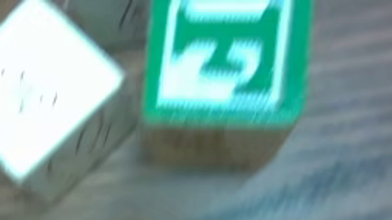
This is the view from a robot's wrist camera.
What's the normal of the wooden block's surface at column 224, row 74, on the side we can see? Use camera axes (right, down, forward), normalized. (0.01, -0.36, -0.93)
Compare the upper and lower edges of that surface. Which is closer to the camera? The lower edge.
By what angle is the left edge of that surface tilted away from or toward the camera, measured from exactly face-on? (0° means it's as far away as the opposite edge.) Toward the camera by 3 degrees.
